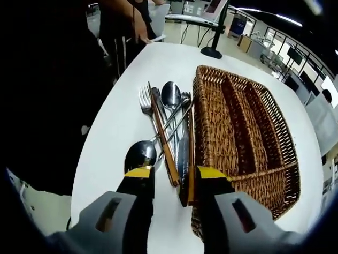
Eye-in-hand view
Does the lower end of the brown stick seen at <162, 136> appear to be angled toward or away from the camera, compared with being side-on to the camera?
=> toward
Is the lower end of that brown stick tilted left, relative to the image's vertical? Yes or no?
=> no
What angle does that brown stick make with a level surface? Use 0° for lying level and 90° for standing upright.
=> 4°
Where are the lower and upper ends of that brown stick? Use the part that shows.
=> <177, 185> and <149, 85>
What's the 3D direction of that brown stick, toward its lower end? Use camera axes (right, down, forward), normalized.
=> (0.26, 0.79, -0.55)
